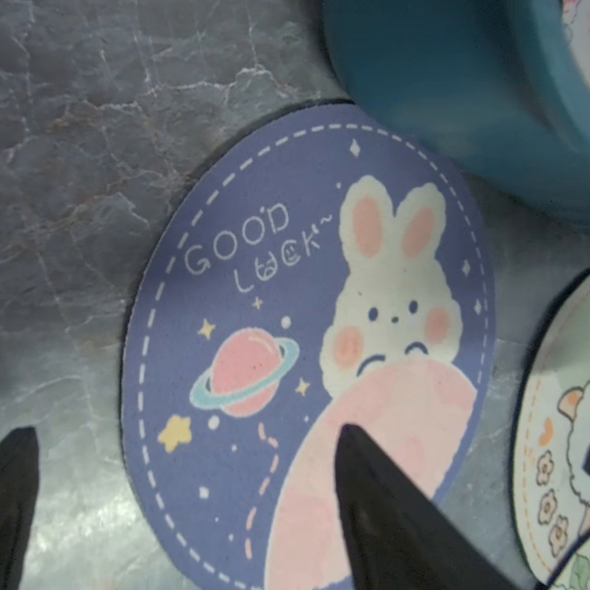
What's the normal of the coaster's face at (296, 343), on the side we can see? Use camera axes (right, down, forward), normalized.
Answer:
x=0.63, y=0.20, z=-0.75
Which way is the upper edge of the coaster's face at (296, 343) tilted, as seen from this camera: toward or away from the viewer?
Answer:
toward
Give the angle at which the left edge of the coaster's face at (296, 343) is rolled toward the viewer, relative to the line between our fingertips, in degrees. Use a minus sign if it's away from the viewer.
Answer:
23
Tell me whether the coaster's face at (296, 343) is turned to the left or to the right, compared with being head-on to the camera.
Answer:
right
